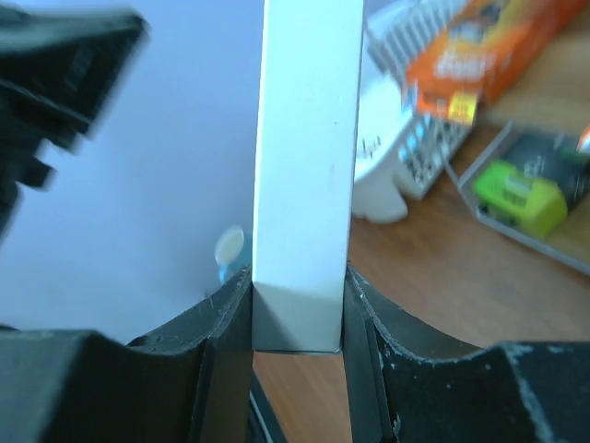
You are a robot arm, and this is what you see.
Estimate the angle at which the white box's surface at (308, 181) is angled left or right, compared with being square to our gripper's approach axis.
Right by 2 deg.
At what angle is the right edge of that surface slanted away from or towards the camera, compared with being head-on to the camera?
Away from the camera by 2 deg.
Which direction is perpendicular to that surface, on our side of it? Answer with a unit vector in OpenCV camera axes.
x=0.00, y=0.08, z=-1.00
